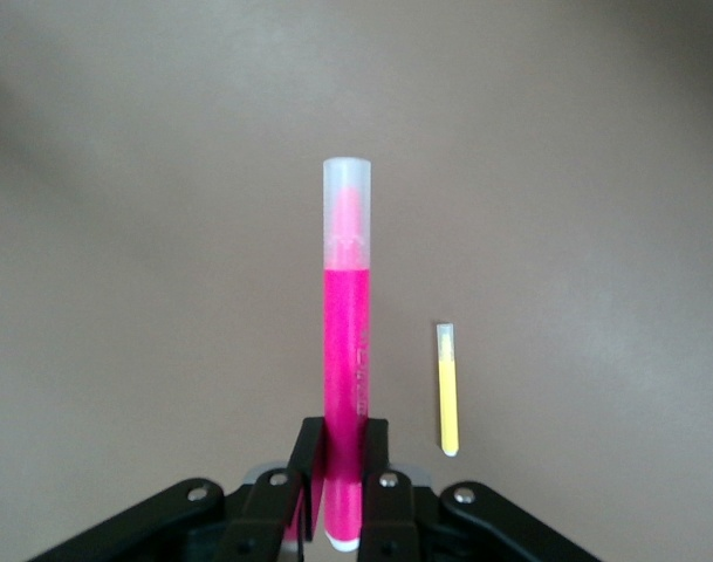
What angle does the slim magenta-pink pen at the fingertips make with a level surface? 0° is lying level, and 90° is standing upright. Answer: 5 degrees.
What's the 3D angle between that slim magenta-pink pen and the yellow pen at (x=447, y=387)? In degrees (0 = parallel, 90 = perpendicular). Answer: 7 degrees.
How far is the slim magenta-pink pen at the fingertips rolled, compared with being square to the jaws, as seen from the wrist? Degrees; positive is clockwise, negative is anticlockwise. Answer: 2
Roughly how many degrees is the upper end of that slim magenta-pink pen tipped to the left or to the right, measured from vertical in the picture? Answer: 1 degree to the right.
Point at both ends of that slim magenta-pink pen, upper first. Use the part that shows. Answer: (x=349, y=158) and (x=343, y=551)
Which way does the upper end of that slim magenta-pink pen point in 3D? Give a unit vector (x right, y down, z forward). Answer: x=0.02, y=-1.00, z=-0.06
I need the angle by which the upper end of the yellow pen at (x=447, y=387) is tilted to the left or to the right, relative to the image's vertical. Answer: 2 degrees to the left.
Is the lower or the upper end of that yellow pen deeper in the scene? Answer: The lower end.
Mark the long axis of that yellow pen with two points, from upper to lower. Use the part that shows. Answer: (x=445, y=323) and (x=450, y=456)
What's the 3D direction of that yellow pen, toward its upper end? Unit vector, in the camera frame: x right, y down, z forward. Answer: x=-0.07, y=-0.99, z=-0.15
